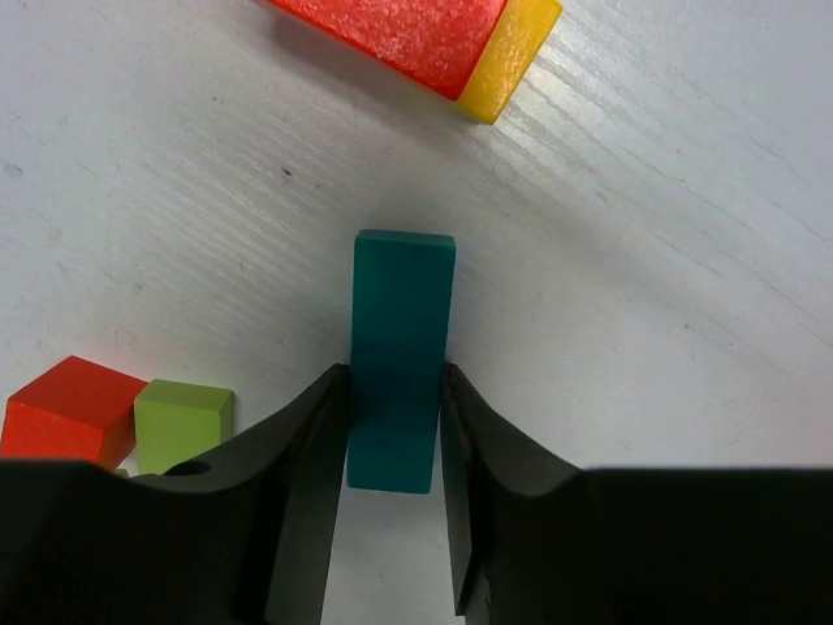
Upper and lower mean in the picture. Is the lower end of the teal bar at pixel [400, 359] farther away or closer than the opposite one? Farther away
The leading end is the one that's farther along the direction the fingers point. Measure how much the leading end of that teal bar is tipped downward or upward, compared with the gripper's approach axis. 59° upward
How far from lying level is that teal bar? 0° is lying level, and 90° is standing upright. 1°
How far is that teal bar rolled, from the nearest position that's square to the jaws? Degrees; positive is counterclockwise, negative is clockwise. -7
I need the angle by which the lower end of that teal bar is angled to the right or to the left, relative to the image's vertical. 7° to the left
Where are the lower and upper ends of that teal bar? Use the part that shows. [384, 491] and [414, 233]
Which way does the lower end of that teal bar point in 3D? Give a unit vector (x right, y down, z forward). [-0.12, 0.94, 0.33]
